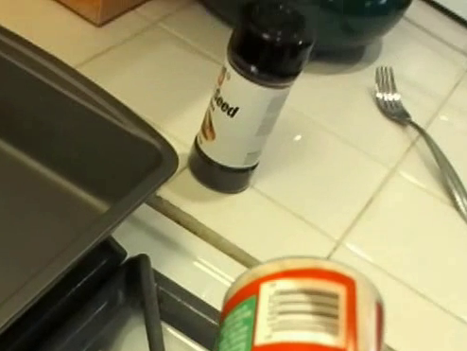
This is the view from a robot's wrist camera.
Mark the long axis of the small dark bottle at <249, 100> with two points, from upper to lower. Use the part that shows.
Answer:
<290, 3> and <211, 188>
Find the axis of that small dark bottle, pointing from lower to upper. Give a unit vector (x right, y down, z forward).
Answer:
x=0.34, y=-0.76, z=-0.56
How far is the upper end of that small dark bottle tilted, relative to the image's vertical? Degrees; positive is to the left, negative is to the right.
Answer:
-23
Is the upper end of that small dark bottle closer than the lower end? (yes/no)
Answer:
yes
